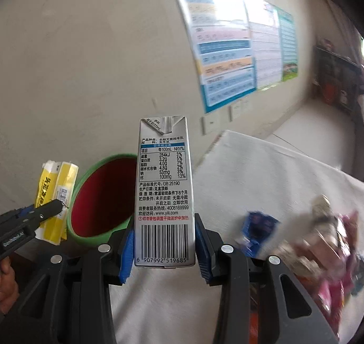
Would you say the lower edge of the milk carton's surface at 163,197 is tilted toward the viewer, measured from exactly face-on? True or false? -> true
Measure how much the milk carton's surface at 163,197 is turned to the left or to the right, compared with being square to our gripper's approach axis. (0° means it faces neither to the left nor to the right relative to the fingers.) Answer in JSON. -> {"direction": "left", "degrees": 5}
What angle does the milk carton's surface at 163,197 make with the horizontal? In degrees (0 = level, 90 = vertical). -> 22°
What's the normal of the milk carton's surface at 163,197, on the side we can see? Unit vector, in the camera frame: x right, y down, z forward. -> x=0.02, y=-0.40, z=-0.92
